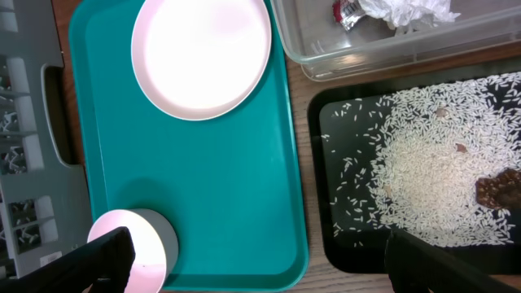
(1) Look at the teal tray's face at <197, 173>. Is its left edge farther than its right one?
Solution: Yep
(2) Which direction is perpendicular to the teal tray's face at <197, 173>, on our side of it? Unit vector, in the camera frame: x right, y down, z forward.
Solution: [-0.26, 0.04, -0.97]
